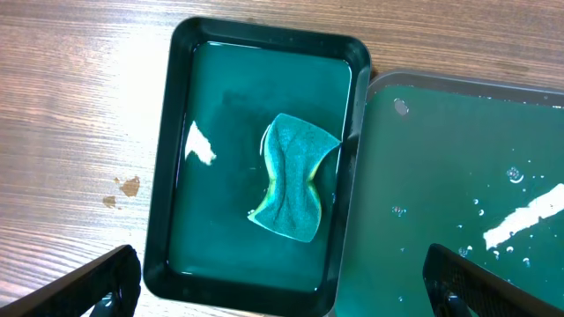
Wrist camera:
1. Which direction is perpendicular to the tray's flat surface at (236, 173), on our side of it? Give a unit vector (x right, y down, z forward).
x=-0.02, y=0.03, z=-1.00
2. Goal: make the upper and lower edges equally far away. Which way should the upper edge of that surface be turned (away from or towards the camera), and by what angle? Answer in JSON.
{"turn": "away", "degrees": 5}
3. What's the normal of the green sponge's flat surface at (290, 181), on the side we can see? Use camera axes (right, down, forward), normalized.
x=-0.03, y=0.03, z=-1.00
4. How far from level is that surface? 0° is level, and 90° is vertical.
1°
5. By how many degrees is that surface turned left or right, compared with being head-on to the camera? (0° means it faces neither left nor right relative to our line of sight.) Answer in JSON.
{"direction": "none", "degrees": 0}
